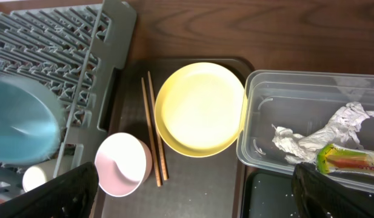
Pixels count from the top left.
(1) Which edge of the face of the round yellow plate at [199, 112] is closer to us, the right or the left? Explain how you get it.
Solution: Normal (right, down, forward): (-0.34, -0.19, -0.92)
Result: right
